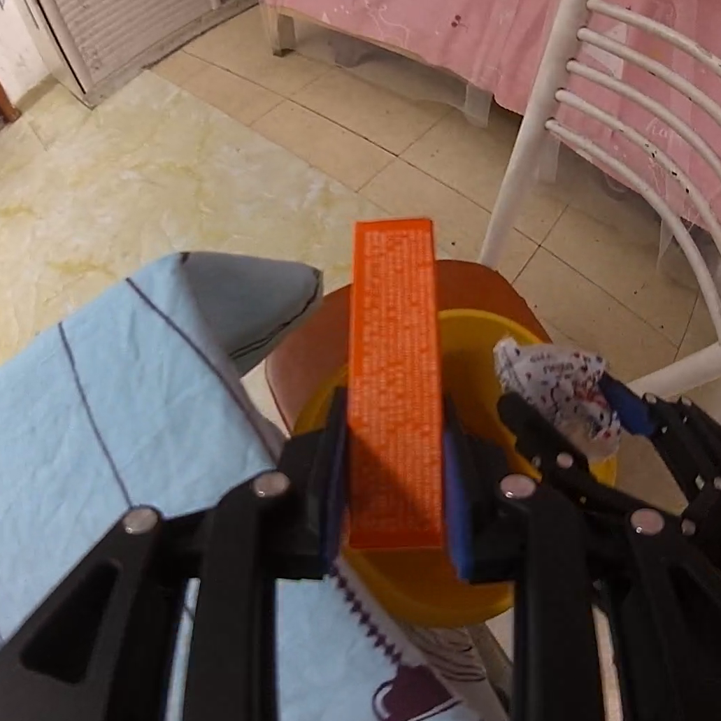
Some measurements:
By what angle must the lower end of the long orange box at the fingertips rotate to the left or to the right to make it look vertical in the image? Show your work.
Ends: lower (395, 548); upper (395, 219)
Result: 0°
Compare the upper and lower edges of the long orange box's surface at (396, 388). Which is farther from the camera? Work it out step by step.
Normal (right, down, forward): [-0.13, -0.24, -0.96]
Result: the upper edge
